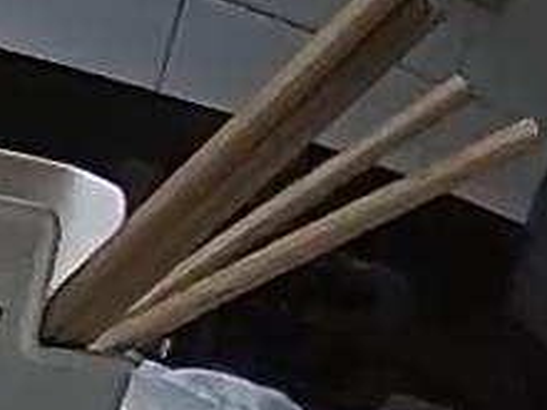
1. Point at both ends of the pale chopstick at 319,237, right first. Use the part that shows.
540,130 and 95,351
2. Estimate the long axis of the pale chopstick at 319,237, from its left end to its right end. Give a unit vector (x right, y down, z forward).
x=0.87, y=-0.48, z=-0.13
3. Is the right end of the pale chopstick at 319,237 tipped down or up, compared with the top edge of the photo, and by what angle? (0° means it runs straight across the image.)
26° up
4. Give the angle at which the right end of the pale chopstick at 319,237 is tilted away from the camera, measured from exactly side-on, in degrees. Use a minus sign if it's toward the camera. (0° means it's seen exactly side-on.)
-6
